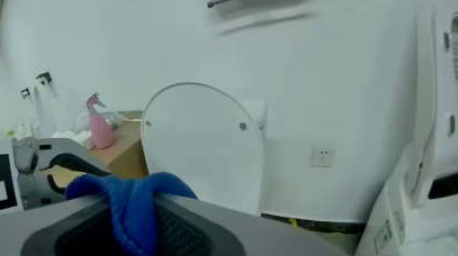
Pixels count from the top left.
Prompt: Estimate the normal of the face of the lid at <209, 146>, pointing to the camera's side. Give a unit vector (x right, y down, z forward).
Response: [-0.28, 0.38, -0.88]

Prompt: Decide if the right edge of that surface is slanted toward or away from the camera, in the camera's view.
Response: Toward the camera

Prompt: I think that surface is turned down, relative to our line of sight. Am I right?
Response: Yep

